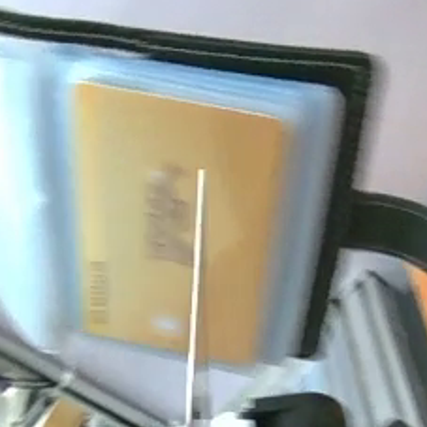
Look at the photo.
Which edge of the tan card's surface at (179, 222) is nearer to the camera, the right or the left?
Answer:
right
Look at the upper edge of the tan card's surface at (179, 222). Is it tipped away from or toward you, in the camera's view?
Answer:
toward
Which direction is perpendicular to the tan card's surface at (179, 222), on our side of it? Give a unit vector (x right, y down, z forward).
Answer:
[-0.23, 0.52, -0.82]
